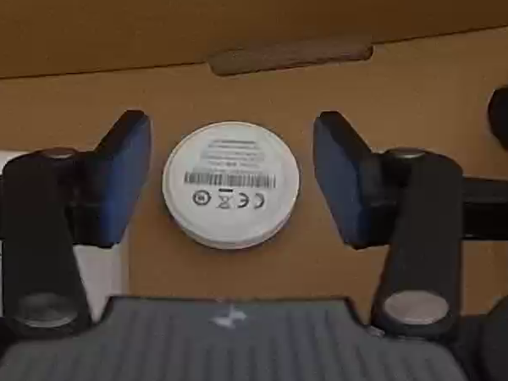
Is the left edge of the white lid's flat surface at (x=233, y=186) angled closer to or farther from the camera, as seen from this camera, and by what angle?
2° closer to the camera
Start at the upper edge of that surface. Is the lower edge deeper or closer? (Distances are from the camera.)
closer
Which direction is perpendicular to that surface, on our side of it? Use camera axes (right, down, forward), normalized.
(0.07, -0.31, -0.95)
